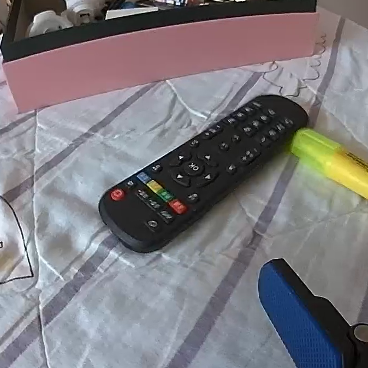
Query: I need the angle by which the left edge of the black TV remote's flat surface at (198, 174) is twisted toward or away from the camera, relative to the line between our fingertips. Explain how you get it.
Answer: Normal (right, down, forward): [0.00, -0.65, -0.76]
Line between the fingertips: [0.98, 0.00, 0.21]
Result: Away from the camera by 9 degrees.
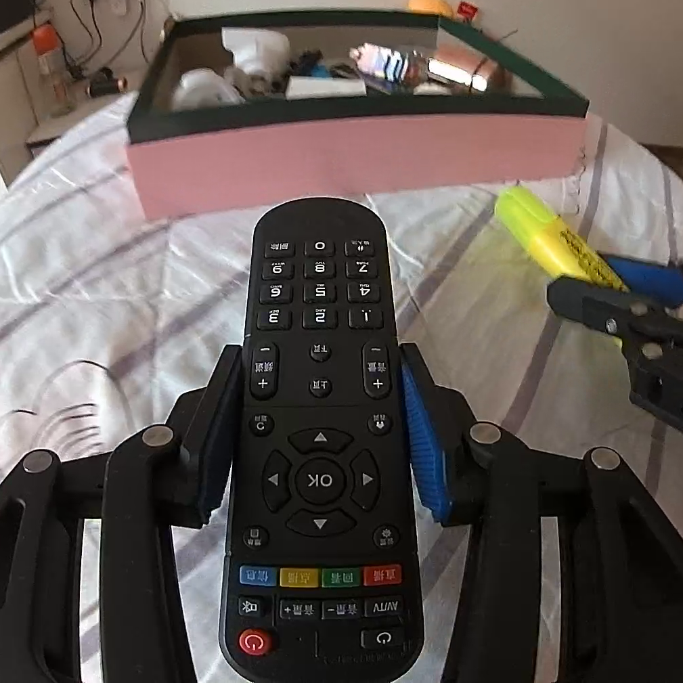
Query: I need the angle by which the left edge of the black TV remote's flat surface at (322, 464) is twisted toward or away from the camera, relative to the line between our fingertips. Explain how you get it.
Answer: Normal (right, down, forward): [0.01, -0.47, -0.88]
Line between the fingertips: [1.00, 0.00, 0.08]
Result: Away from the camera by 3 degrees.
